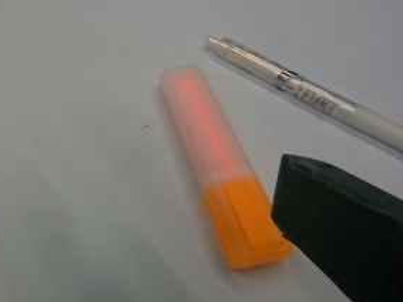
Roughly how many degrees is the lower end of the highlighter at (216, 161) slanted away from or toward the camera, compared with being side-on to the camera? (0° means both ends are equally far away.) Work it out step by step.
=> Ends: lower (260, 266); upper (176, 66)
Axis, upper to lower (right, down, forward): [0.31, 0.82, -0.48]
Result: 29° toward
